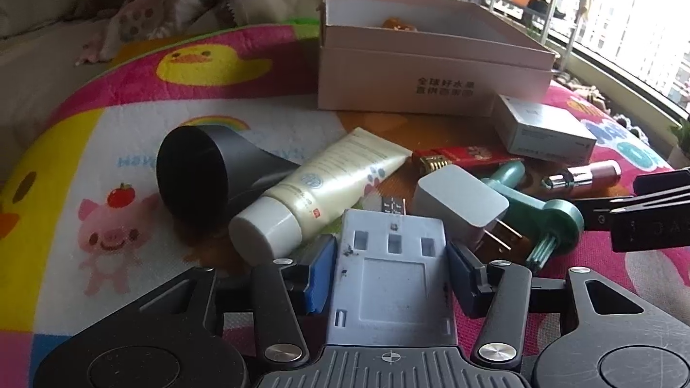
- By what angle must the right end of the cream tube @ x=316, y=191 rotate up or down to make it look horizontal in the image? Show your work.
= Ends: right x=395, y=130; left x=239, y=253
Result: turn it down by 38°
